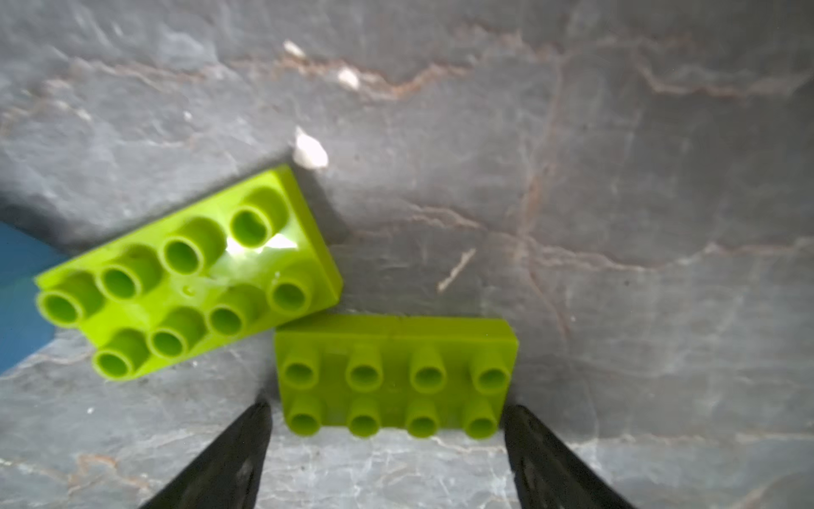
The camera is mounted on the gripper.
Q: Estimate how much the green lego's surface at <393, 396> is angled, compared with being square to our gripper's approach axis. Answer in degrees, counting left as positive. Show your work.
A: Normal (right, down, forward): (0.07, 0.33, -0.94)
Fingers: (-0.06, -0.45, 0.89)
Result: 0
